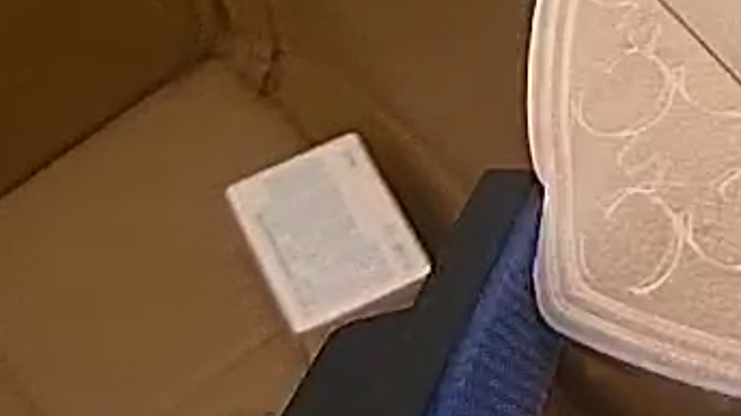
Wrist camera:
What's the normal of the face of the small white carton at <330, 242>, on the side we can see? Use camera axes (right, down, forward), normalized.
[-0.12, -0.46, -0.88]
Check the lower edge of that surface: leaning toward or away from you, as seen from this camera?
toward me
